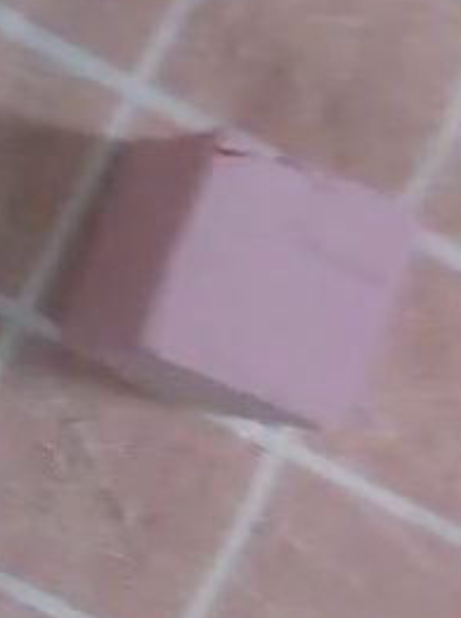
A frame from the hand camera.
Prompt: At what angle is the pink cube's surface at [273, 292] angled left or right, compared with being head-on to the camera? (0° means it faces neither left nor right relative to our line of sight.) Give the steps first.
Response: Normal (right, down, forward): x=0.43, y=0.02, z=-0.90
Result: Right by 26°.

